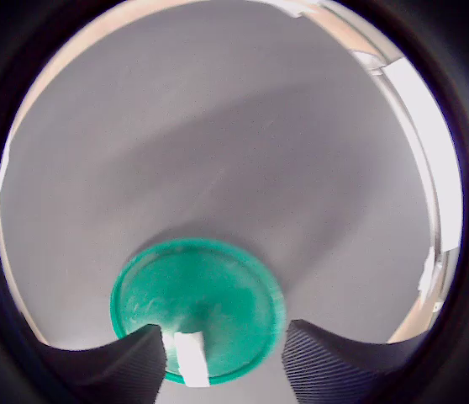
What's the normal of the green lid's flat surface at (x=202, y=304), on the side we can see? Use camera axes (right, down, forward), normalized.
(0.19, -0.07, -0.98)
